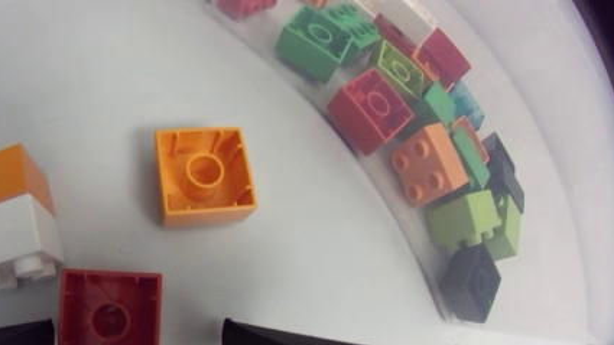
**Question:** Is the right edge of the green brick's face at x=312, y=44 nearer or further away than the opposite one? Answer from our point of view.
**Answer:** Nearer.

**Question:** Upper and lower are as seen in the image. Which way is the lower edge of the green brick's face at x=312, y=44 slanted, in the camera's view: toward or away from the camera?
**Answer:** Away.

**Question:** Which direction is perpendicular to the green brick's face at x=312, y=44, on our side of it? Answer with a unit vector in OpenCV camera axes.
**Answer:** x=-0.68, y=0.51, z=-0.53

